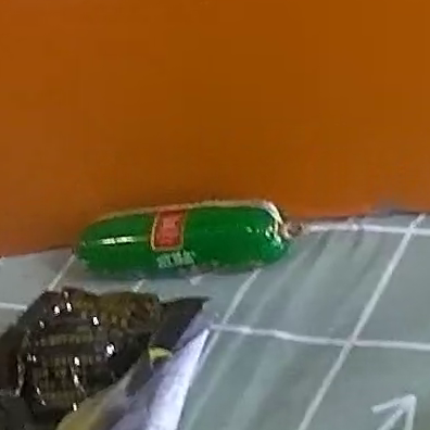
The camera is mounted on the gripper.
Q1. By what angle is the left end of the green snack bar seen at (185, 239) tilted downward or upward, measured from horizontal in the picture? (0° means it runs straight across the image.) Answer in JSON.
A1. {"direction": "down", "degrees": 6}

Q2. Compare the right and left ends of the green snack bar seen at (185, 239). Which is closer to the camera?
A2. right

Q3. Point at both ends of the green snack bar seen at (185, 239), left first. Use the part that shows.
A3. (76, 253) and (295, 229)

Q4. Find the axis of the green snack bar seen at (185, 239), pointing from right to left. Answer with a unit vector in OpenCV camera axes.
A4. [-0.89, 0.07, 0.46]

